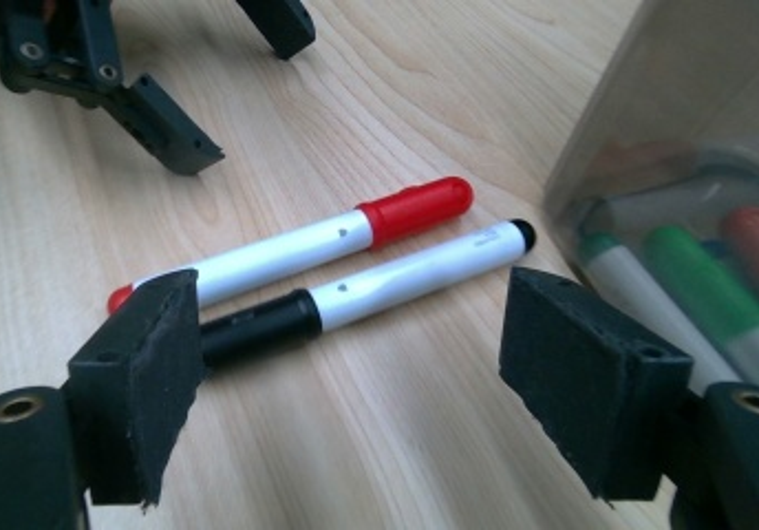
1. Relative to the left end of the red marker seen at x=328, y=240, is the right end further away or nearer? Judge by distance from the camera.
Further away.
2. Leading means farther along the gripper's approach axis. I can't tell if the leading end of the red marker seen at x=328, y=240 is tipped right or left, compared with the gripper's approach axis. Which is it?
Right.
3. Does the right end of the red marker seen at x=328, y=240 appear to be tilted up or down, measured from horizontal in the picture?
Up.
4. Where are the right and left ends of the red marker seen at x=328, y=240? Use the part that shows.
x=472, y=192 and x=188, y=287
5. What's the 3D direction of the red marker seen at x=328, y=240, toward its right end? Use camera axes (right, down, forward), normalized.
(0.86, -0.31, 0.40)
